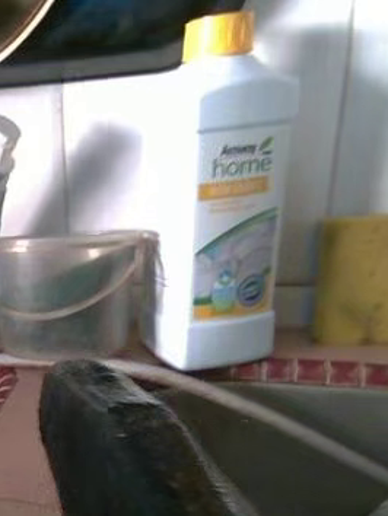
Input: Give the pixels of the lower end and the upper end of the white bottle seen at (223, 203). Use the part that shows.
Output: (206, 371) and (242, 11)
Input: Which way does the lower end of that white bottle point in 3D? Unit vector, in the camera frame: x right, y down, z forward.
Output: (-0.05, 0.98, 0.19)
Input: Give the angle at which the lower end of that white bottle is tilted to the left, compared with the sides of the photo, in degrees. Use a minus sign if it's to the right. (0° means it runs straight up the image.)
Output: 6
